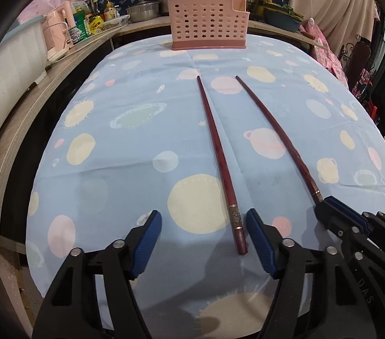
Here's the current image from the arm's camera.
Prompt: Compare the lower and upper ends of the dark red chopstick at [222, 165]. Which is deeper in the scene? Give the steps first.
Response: Ends: upper [197, 76]; lower [243, 255]
Axis, lower to upper (right, down, forward): [-0.13, -0.86, 0.49]
Result: upper

